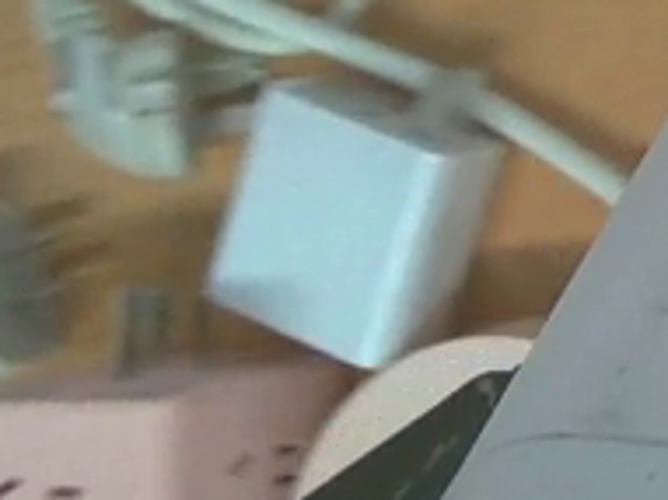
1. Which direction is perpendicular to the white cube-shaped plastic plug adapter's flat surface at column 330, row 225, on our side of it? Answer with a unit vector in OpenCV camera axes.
(-0.59, 0.11, -0.80)
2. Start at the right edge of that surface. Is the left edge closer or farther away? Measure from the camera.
Farther away
